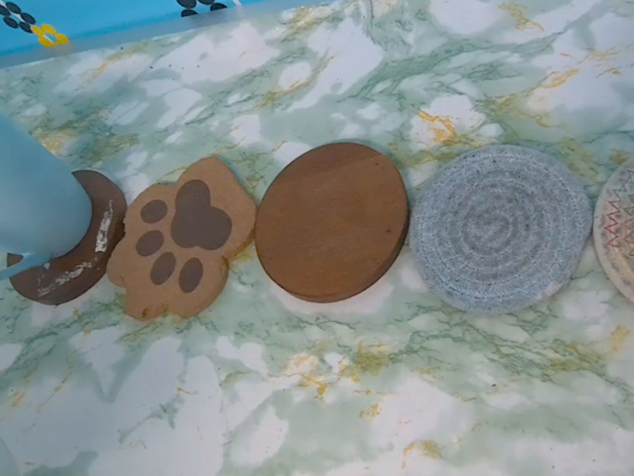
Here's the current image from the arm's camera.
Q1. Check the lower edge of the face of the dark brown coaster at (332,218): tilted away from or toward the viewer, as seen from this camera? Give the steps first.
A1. Normal (right, down, forward): [-0.36, -0.42, -0.83]
Result: Toward.

